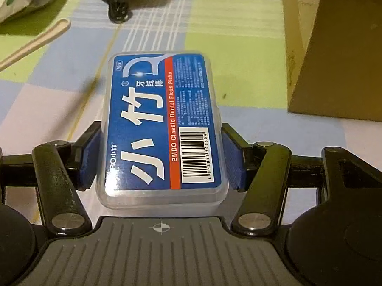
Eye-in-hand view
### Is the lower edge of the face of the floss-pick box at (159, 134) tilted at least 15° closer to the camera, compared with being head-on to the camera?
Yes.

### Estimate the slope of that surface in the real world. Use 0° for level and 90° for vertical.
5°.

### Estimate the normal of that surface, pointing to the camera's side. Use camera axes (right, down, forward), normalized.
[0.06, -0.46, -0.89]

